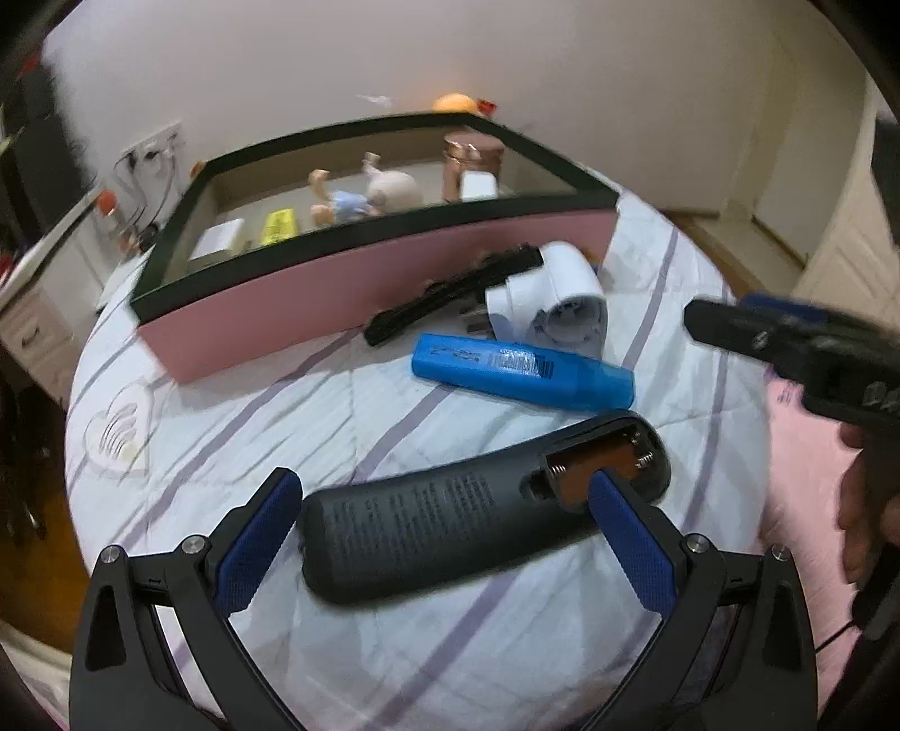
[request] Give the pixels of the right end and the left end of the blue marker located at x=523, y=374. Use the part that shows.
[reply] x=634, y=396 and x=411, y=353
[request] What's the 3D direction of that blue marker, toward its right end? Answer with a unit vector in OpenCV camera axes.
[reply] (0.97, 0.18, -0.17)
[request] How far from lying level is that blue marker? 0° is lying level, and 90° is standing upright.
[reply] 3 degrees
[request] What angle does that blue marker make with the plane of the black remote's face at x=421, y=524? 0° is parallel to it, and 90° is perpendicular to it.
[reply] 2 degrees
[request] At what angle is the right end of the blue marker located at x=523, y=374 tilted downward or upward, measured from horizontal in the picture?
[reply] Down by 11 degrees
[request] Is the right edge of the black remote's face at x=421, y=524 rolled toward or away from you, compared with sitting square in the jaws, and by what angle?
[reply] Toward by 2 degrees
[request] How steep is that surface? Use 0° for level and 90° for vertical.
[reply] 2 degrees
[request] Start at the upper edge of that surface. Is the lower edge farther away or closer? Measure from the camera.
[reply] Closer
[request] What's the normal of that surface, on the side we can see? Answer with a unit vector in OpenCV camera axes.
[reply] (0.00, -0.60, -0.80)
